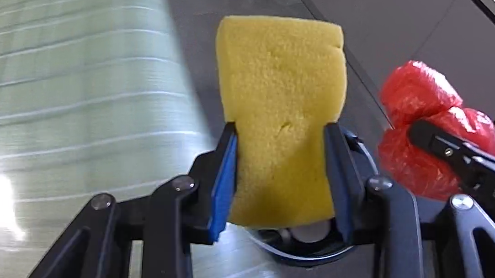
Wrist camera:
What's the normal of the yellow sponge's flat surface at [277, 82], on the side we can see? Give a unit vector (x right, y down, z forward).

(0.07, -0.15, -0.99)

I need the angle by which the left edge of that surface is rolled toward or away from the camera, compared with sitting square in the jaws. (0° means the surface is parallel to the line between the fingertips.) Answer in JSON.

{"direction": "toward", "degrees": 9}

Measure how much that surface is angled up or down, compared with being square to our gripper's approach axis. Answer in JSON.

{"direction": "up", "degrees": 41}

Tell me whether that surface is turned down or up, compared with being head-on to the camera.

Up

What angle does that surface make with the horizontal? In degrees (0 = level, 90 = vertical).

18°

